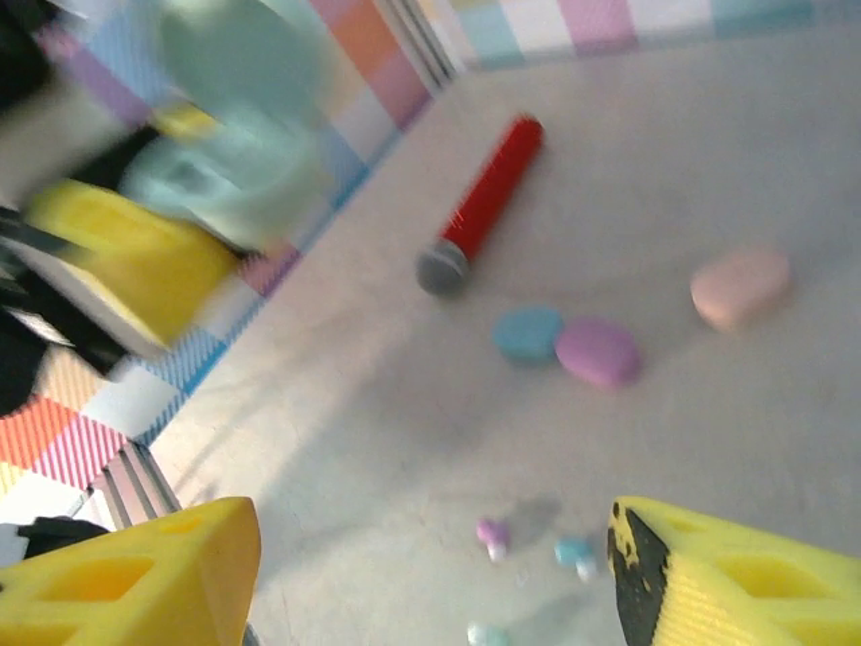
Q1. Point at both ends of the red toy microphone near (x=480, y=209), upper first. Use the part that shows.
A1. (x=534, y=118) and (x=430, y=293)

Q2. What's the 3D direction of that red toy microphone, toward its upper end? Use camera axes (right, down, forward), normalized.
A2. [0.46, -0.80, 0.38]

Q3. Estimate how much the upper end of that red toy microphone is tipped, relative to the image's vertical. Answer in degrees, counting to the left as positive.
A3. -31

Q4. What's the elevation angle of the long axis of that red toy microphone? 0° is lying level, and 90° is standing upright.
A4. 2°

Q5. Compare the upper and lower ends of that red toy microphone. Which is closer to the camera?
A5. Lower

